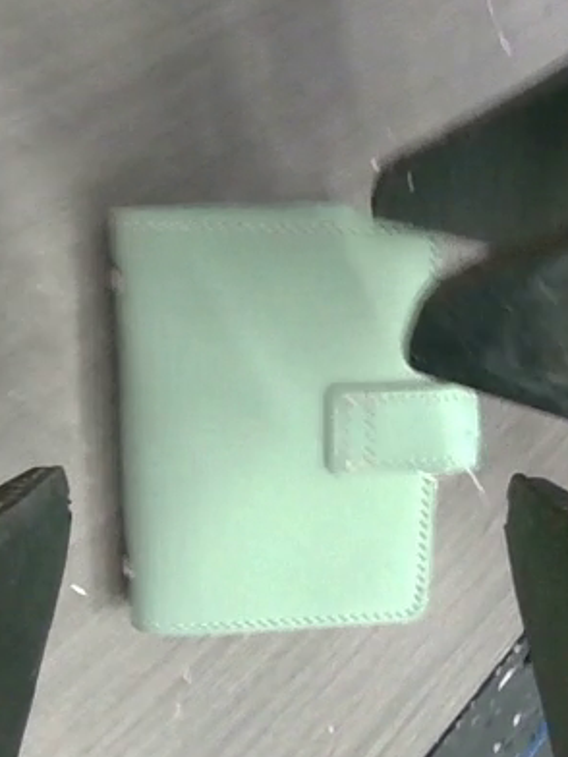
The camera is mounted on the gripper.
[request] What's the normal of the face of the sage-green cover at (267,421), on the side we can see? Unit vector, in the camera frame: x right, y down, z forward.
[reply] [0.09, 0.20, -0.98]
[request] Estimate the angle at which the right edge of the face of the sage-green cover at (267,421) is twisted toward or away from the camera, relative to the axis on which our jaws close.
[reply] 6° away from the camera
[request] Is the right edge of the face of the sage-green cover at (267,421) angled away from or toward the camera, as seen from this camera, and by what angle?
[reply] 4° away from the camera
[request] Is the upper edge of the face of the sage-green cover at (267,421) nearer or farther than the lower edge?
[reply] nearer
